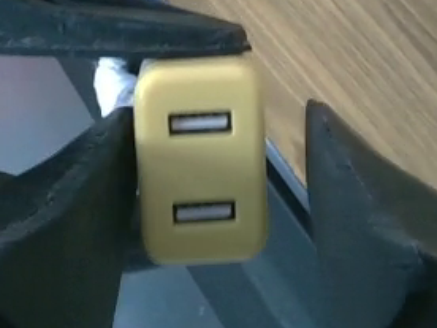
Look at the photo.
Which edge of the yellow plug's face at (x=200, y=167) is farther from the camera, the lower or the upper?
Lower.
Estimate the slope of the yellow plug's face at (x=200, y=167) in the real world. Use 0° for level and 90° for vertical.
52°.
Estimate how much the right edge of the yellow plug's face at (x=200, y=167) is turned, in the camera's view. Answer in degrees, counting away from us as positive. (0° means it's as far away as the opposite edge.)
1
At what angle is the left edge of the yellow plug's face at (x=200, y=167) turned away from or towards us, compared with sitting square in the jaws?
5° towards.
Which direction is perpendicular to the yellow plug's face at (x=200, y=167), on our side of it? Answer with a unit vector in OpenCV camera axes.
(0.05, 0.31, -0.95)
